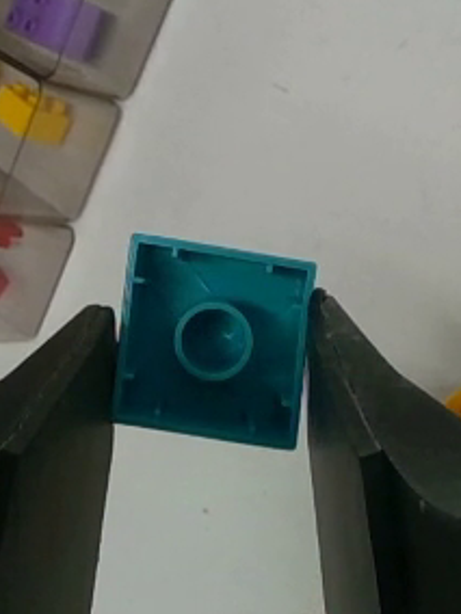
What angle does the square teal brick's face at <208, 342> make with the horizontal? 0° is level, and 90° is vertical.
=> 34 degrees
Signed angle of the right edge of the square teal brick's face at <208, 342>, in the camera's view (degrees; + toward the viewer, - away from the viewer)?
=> 3
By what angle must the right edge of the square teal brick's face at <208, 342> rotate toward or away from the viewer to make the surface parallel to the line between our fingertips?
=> 0 degrees
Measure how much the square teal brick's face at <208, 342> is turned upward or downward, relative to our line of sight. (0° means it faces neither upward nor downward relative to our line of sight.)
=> Down by 3 degrees
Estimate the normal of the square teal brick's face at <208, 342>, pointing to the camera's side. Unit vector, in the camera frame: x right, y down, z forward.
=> (-0.03, 0.02, -1.00)
